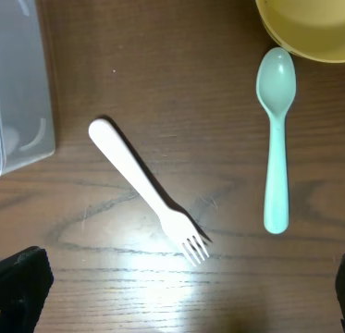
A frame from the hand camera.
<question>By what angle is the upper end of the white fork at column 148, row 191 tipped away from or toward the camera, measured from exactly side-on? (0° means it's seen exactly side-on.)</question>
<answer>6 degrees toward</answer>
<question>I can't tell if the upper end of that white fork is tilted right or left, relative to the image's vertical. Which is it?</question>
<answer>left</answer>
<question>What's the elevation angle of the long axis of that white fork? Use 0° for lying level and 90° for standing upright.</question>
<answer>1 degree</answer>
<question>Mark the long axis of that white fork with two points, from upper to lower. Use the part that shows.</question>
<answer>column 91, row 122 and column 205, row 259</answer>
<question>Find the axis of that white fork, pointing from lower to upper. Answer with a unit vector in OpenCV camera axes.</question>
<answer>[-0.63, -0.77, -0.07]</answer>
